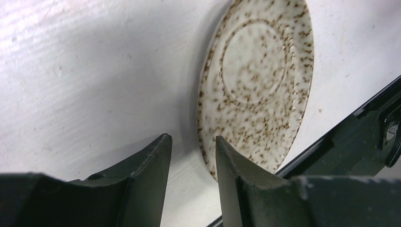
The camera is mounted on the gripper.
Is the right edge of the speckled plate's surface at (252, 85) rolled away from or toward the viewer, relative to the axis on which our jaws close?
Away from the viewer.
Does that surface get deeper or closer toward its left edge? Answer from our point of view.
Closer.
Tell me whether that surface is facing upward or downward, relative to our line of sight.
Downward.
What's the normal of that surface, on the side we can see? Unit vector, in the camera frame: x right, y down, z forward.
[0.43, 0.28, -0.86]
